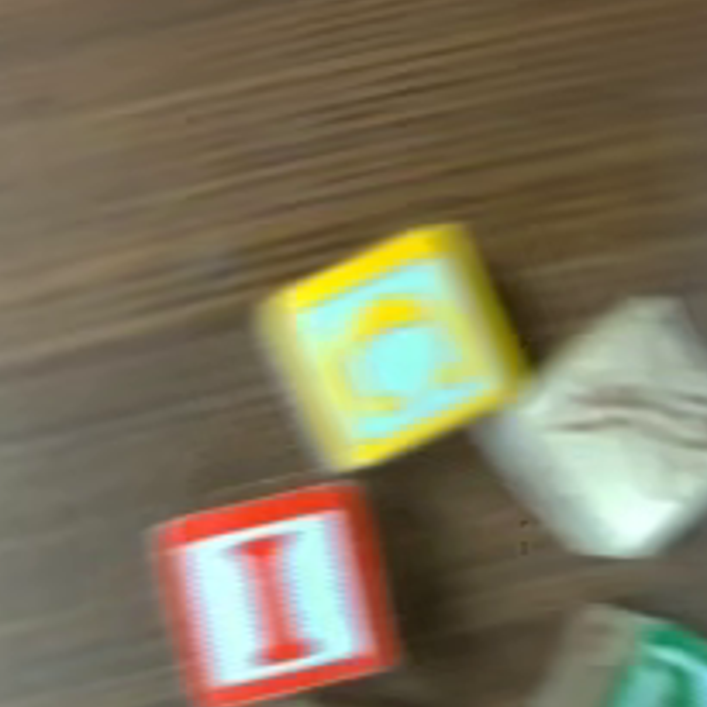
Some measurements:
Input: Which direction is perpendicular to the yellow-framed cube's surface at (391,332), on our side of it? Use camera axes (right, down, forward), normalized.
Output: (0.08, -0.11, -0.99)
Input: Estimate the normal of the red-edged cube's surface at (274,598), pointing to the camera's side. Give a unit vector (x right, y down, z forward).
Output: (0.09, -0.10, -0.99)
